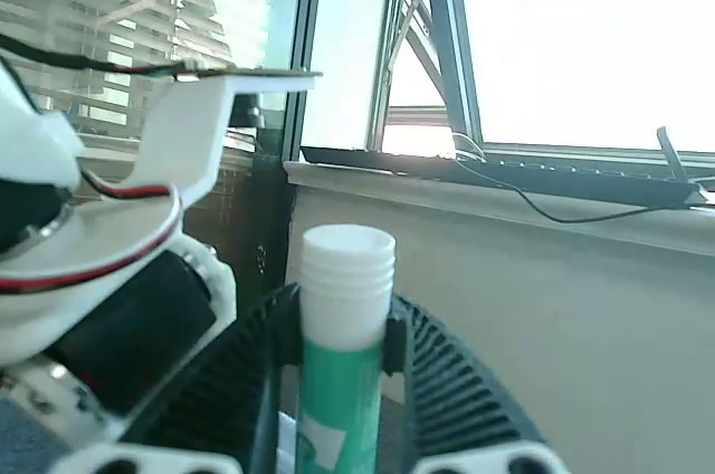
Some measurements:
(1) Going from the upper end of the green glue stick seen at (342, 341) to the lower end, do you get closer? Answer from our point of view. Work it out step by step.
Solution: Ends: lower (338, 473); upper (346, 224)
Axis, upper to lower (right, down, forward): (-0.04, 0.94, 0.35)
Result: no
